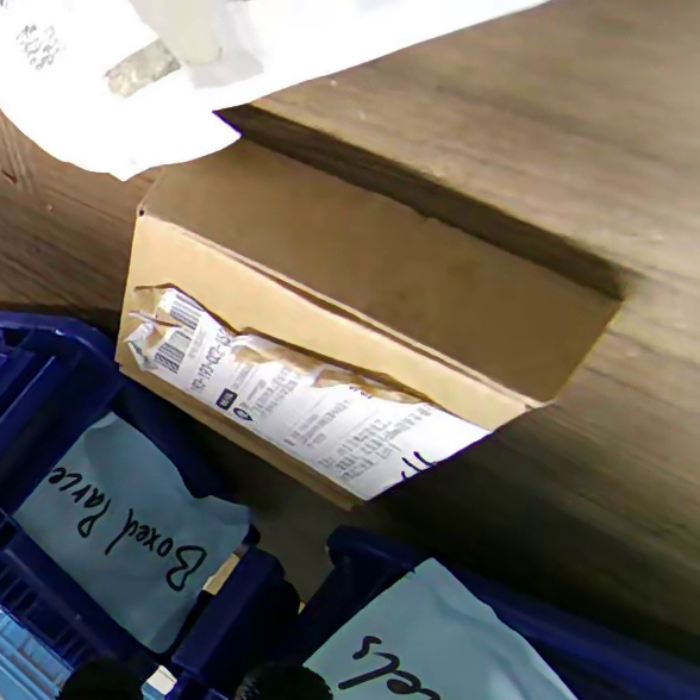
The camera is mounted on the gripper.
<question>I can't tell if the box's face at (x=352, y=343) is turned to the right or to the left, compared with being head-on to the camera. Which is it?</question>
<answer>To the left</answer>
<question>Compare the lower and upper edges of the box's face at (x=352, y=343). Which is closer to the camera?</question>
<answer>The upper edge</answer>
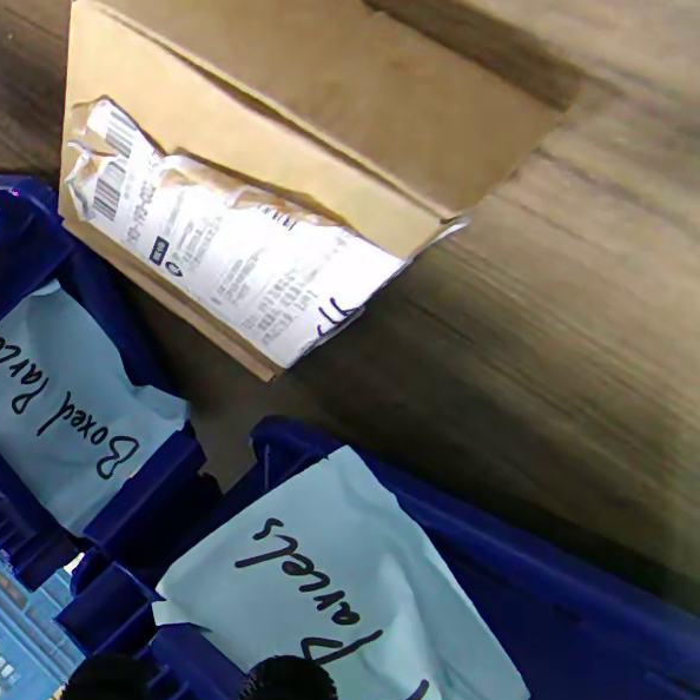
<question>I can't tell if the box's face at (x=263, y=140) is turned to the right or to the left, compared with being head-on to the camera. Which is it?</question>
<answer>To the left</answer>
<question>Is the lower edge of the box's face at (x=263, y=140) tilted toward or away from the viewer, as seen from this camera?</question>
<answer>Away from the viewer</answer>
